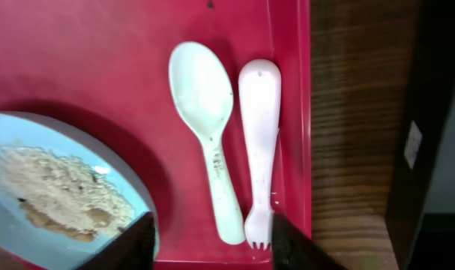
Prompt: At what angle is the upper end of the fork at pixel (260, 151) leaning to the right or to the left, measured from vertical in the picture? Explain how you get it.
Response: Ends: upper (259, 59); lower (261, 249)
Result: 0 deg.

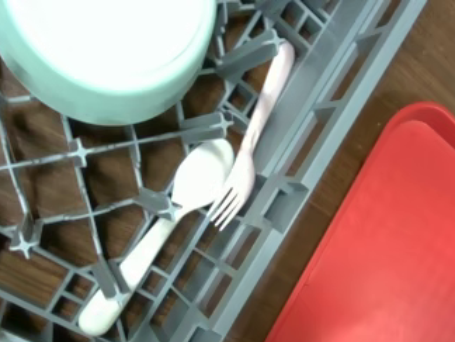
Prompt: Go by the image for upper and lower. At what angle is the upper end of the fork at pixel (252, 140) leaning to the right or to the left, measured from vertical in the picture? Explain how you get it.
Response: Ends: upper (288, 41); lower (220, 230)
Result: 20 deg right.

